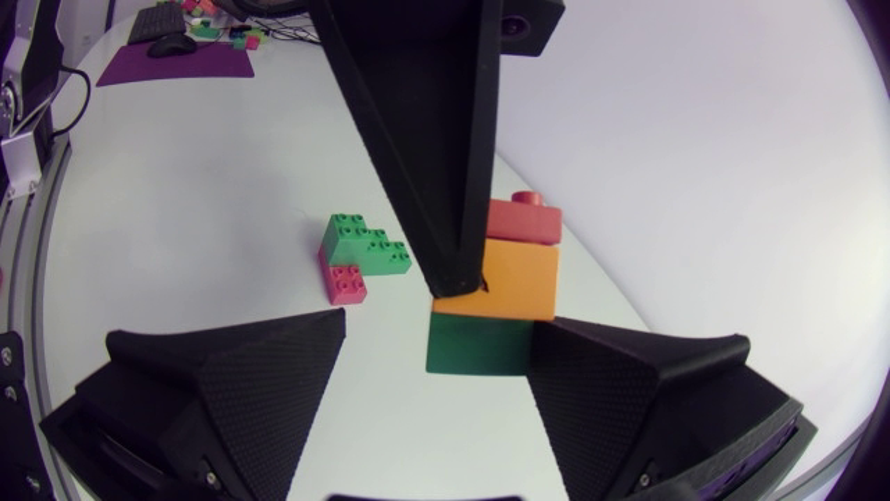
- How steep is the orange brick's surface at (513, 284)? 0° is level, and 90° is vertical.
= 48°.
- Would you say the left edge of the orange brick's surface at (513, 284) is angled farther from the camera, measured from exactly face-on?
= Nope.
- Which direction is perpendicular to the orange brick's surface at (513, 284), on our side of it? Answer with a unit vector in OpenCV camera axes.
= [0.10, -0.02, -0.99]
